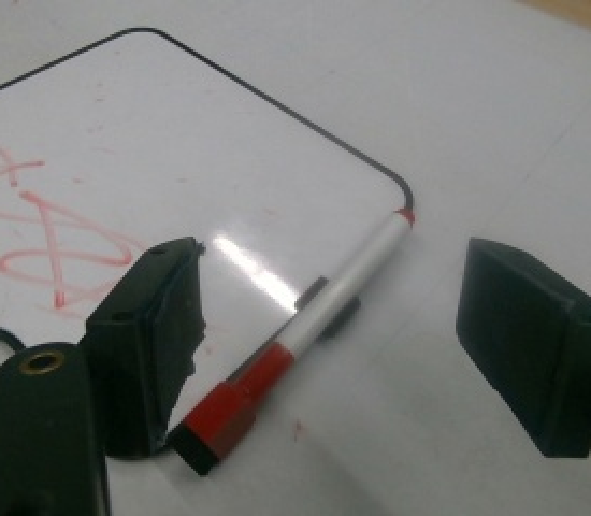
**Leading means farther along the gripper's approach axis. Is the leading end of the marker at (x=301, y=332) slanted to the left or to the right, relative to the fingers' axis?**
Right.

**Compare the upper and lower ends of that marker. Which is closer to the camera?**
Lower.

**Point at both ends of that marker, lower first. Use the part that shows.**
(x=184, y=459) and (x=411, y=212)

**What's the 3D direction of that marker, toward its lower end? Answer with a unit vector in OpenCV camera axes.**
(-0.63, 0.60, -0.49)

